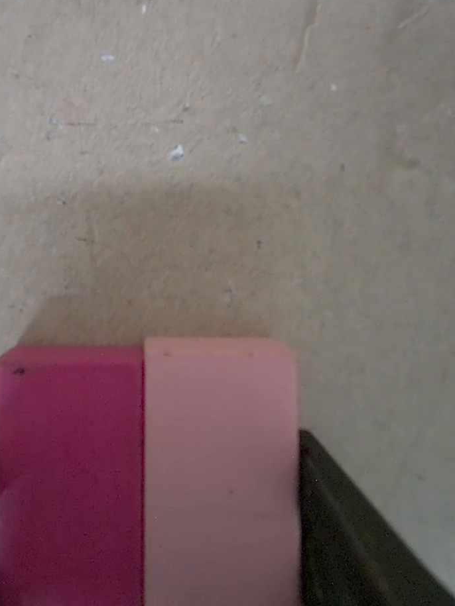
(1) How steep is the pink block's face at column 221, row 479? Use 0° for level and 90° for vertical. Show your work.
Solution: Normal (right, down, forward): [0.20, 0.09, -0.98]
Up: [0.18, 0.10, -0.98]
Result: 1°
